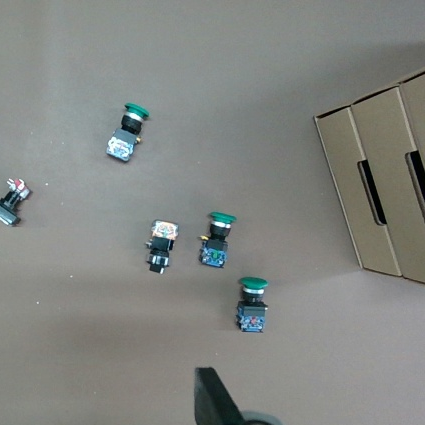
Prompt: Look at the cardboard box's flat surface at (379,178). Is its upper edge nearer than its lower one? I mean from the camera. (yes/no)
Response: yes

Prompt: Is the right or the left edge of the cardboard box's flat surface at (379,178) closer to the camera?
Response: the right edge

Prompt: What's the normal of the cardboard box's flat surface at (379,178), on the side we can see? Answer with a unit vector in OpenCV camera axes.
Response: x=-0.92, y=0.33, z=-0.23

